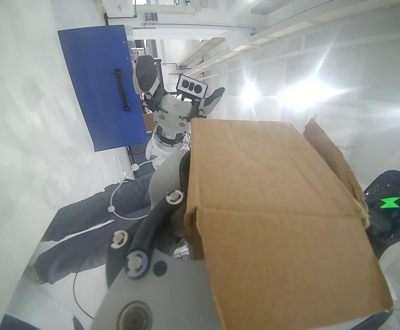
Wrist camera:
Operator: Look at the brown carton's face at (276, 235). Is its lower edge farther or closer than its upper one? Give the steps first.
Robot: Normal (right, down, forward): x=0.02, y=-0.68, z=-0.73
Result: Closer.
